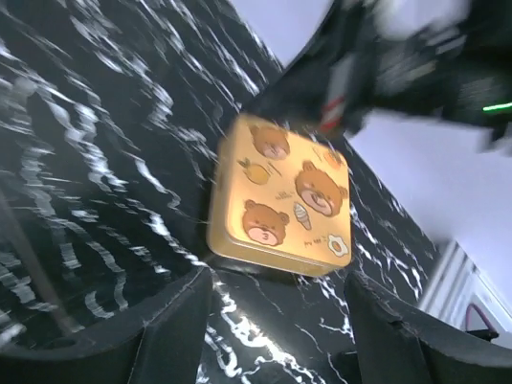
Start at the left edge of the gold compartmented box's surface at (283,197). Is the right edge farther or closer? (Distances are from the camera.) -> farther
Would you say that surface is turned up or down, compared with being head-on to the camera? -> up
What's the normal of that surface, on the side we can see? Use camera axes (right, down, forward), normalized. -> [0.45, -0.43, -0.78]
